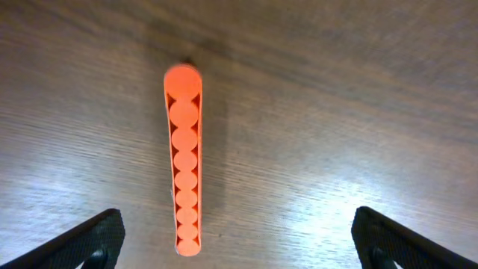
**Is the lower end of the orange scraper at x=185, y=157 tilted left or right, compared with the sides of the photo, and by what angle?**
Right by 2°

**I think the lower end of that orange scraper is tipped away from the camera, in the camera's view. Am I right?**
Yes

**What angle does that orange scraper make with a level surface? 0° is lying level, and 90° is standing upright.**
0°

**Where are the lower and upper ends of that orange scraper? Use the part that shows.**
x=189, y=256 and x=182, y=63

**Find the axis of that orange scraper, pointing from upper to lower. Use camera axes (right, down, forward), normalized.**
(-0.04, 0.94, 0.34)

